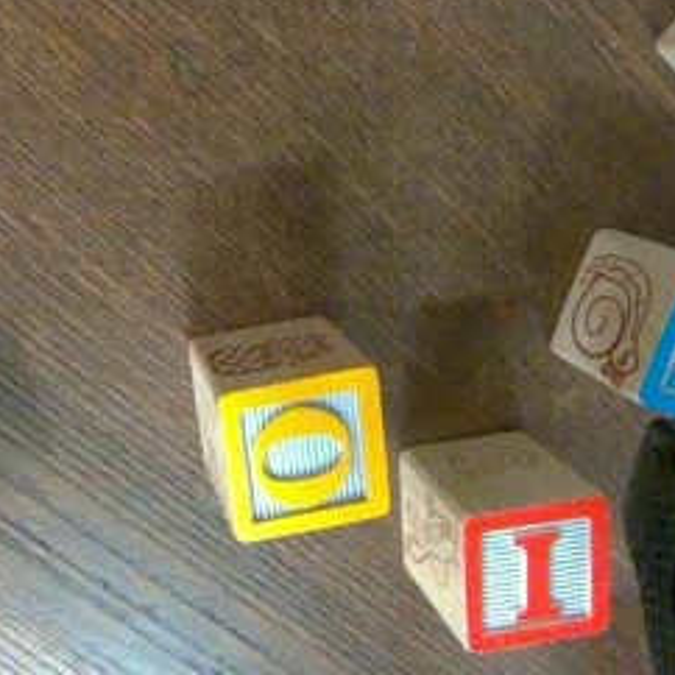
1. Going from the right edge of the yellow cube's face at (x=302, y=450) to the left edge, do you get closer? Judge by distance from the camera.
Yes
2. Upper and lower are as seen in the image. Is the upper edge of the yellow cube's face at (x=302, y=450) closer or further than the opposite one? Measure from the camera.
Closer
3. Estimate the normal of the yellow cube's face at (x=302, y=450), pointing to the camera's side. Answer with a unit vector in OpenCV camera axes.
(0.31, 0.32, -0.90)
